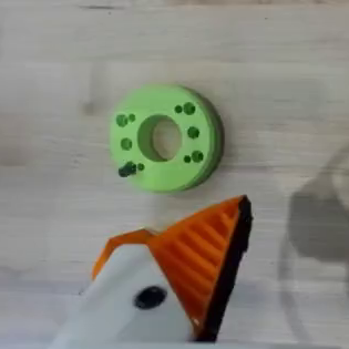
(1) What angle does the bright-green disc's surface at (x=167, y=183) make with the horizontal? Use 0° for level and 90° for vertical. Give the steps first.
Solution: Normal (right, down, forward): [-0.45, 0.03, -0.89]
Up: [-0.45, 0.03, -0.89]
Result: 0°
